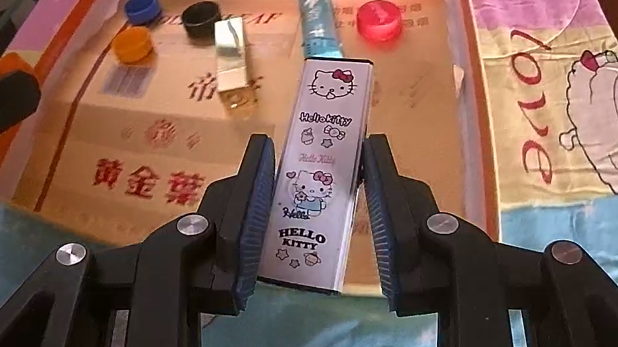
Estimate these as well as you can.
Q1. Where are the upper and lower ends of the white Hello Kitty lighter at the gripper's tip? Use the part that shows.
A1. column 339, row 55 and column 299, row 287

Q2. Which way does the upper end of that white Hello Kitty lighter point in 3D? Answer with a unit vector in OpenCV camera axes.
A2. (0.17, -0.94, 0.29)

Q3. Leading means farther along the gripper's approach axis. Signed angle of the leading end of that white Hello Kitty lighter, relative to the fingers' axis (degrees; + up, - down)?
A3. 39

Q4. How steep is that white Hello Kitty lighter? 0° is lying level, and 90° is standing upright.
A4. 8 deg

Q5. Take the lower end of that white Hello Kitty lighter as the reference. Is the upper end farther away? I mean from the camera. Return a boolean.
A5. true

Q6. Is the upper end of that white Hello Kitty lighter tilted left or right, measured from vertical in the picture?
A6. right

